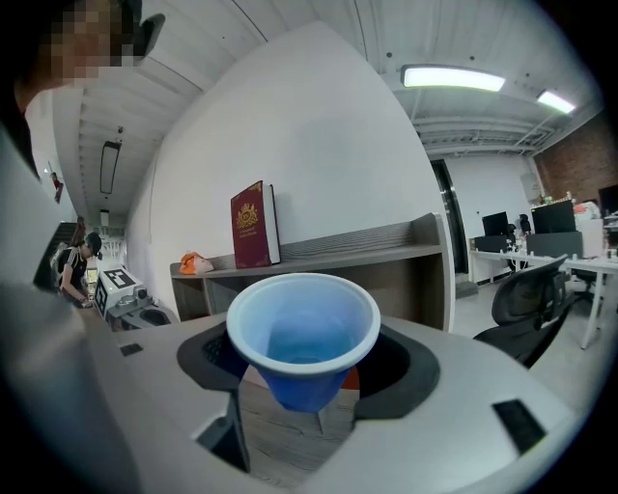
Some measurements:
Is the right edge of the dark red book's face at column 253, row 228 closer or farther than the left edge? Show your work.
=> Normal (right, down, forward): [-0.51, 0.04, -0.86]
Result: Closer.
